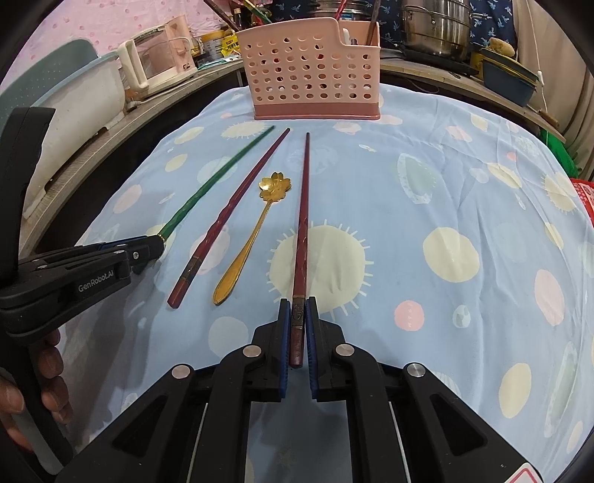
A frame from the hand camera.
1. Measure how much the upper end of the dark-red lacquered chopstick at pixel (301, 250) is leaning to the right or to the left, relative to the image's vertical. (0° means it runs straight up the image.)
3 deg right
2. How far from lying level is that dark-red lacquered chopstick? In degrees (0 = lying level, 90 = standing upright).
2 deg
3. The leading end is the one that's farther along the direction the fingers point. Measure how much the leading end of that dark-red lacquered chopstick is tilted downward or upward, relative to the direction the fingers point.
38 deg up
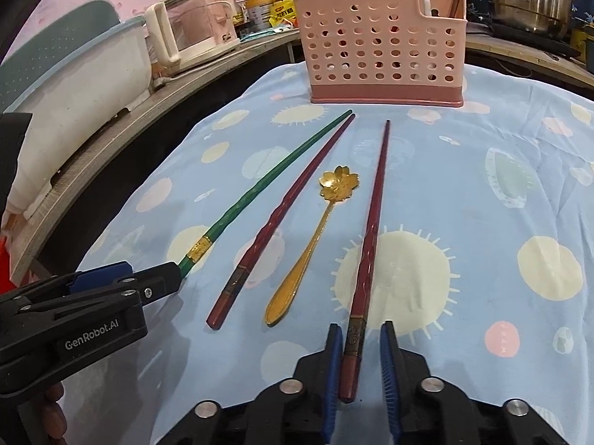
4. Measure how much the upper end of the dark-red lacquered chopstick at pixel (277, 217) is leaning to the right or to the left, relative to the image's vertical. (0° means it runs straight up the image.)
34 deg right
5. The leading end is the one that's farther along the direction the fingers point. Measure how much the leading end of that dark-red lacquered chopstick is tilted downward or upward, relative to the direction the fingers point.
41 deg up
